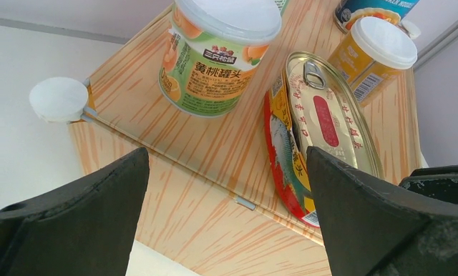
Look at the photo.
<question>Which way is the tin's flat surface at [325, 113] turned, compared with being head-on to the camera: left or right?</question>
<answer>Right.</answer>
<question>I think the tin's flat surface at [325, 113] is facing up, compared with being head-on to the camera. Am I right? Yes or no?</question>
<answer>Yes.</answer>
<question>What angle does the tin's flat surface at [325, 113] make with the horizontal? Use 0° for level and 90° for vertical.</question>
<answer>1 degree.</answer>
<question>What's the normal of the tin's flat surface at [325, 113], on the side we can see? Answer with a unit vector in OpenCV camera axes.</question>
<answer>[0.33, -0.52, -0.79]</answer>
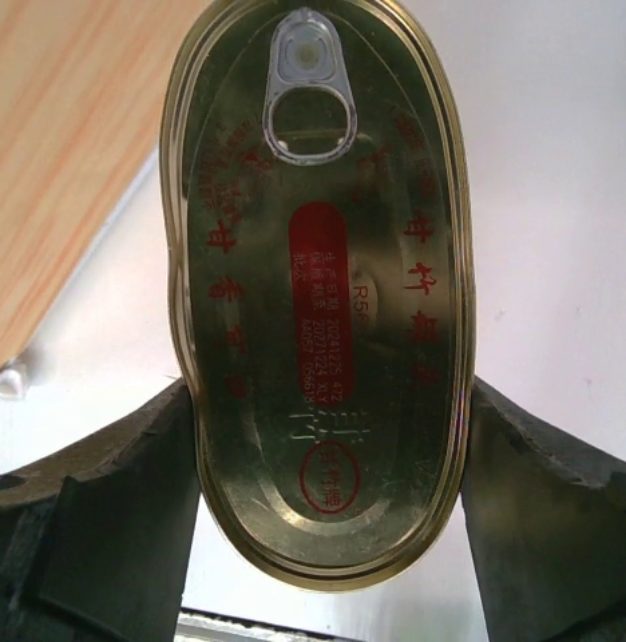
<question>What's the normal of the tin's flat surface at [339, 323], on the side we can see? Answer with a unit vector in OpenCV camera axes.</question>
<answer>[-0.10, 0.11, -0.99]</answer>
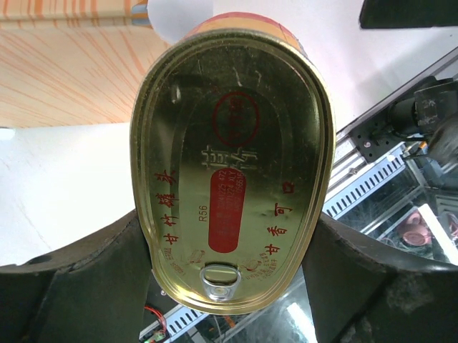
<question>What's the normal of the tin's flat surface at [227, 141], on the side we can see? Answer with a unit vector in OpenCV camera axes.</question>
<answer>[-0.05, 0.50, -0.87]</answer>
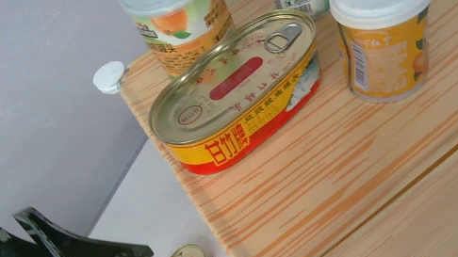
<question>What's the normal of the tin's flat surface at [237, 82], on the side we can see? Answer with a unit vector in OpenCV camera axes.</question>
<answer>[-0.35, -0.63, -0.69]</answer>
